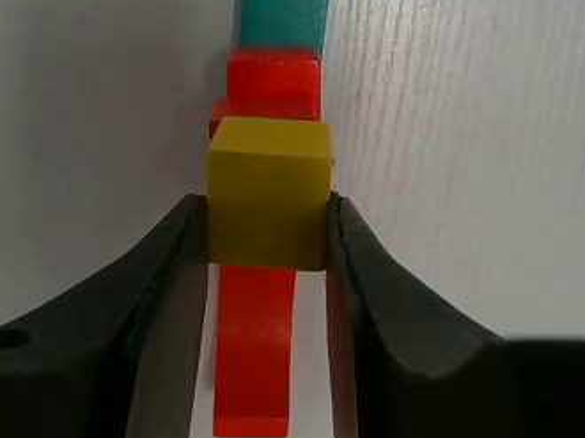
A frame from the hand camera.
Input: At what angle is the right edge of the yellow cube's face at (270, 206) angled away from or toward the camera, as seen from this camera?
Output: Toward by 3°.
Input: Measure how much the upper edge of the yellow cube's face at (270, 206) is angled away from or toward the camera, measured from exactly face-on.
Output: Toward by 22°.
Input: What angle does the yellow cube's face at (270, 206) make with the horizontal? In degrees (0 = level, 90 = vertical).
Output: 5°.
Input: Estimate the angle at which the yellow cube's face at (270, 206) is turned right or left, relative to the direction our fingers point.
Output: Left by 1°.
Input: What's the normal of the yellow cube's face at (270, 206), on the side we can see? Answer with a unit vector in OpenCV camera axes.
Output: (-0.02, 0.39, -0.92)
